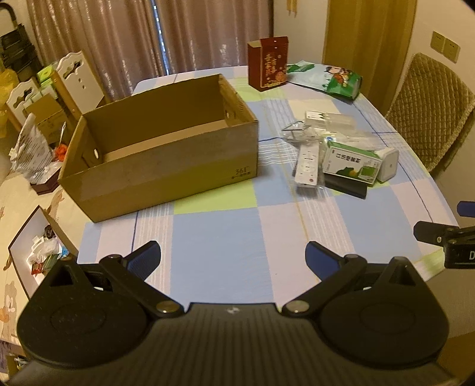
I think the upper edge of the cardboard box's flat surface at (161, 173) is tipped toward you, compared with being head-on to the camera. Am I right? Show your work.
Normal (right, down, forward): x=0.32, y=0.74, z=-0.59
Result: yep
